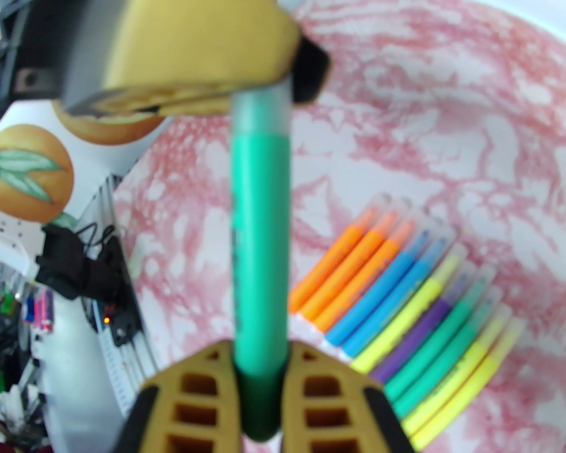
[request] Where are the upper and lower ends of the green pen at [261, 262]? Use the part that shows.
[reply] [262, 77] and [261, 441]
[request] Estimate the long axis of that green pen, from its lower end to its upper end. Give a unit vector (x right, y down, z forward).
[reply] x=0.02, y=-0.99, z=-0.17
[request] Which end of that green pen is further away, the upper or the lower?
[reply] the lower end
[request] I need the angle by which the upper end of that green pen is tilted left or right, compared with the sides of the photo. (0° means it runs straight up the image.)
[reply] 0°
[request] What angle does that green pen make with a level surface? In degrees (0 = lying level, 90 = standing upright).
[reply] 30°
